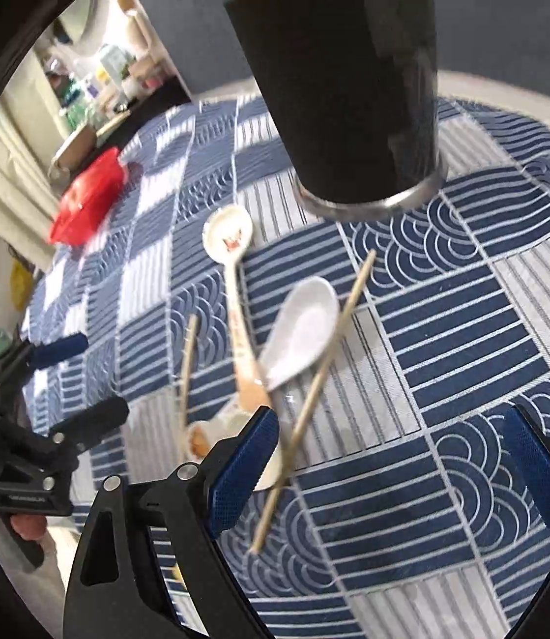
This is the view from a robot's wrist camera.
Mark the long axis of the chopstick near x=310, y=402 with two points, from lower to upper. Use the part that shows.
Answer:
x=255, y=554 and x=374, y=250
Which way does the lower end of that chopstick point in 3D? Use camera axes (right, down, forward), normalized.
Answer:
x=-0.43, y=0.89, z=-0.17
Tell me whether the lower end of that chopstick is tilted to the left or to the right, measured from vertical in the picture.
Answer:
Left
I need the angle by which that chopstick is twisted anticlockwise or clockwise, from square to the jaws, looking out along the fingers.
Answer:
Clockwise by 23 degrees
